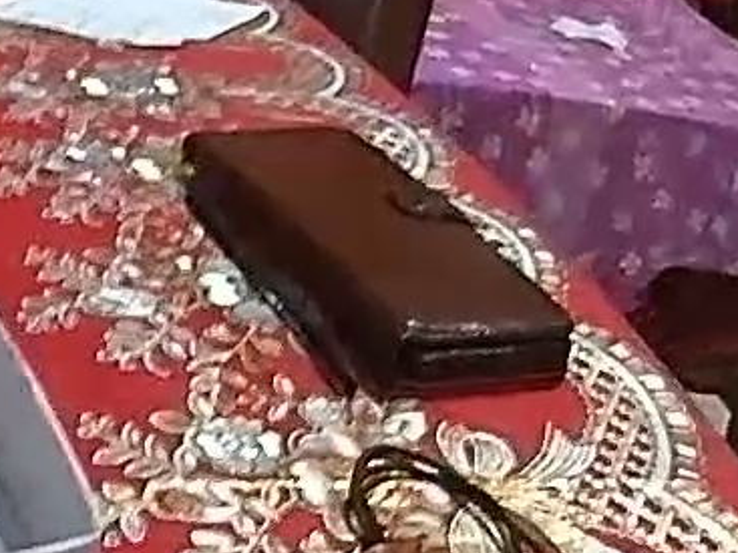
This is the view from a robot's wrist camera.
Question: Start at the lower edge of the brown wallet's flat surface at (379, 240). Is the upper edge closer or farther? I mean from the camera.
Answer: farther

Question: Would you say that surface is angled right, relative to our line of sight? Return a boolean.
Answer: true

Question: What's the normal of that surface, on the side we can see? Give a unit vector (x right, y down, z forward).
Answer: [0.17, -0.89, -0.43]

